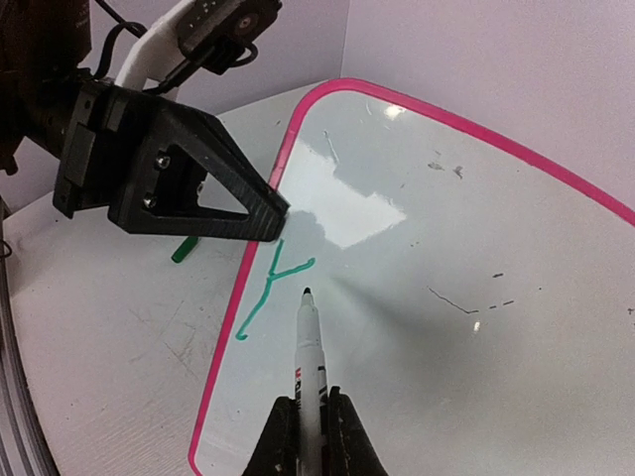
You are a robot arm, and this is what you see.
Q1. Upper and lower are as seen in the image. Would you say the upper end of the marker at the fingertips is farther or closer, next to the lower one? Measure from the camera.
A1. Farther

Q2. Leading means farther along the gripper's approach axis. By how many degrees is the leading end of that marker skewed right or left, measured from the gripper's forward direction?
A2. Left by 2°

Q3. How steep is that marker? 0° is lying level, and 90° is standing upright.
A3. 29°

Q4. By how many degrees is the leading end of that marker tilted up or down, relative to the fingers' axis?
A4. Down by 4°

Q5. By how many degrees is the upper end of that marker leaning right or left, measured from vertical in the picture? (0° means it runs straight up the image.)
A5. Left by 3°

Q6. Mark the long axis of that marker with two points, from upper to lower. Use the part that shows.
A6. (x=306, y=288) and (x=316, y=475)

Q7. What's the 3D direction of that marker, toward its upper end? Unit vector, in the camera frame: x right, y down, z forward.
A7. x=-0.05, y=-0.38, z=0.93

